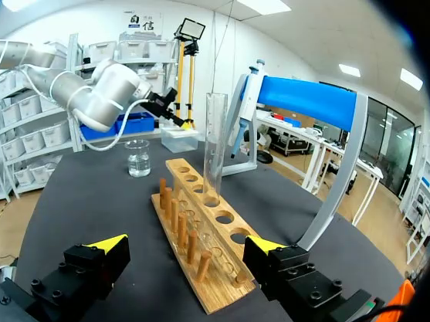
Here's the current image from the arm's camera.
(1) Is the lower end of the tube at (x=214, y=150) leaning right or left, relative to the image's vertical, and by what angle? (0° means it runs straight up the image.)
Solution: 4° left
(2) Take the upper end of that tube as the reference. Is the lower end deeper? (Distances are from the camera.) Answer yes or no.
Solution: yes
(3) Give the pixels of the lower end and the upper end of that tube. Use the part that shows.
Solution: (x=209, y=206) and (x=216, y=93)
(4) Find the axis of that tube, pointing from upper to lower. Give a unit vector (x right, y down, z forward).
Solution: (-0.07, 0.90, 0.43)
